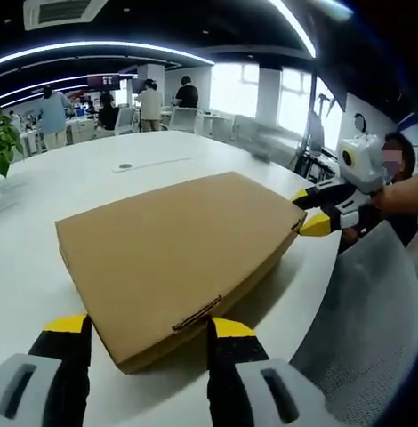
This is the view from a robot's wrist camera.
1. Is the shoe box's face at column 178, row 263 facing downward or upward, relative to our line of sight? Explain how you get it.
Normal (right, down, forward): [0.19, -0.82, -0.54]
Result: up
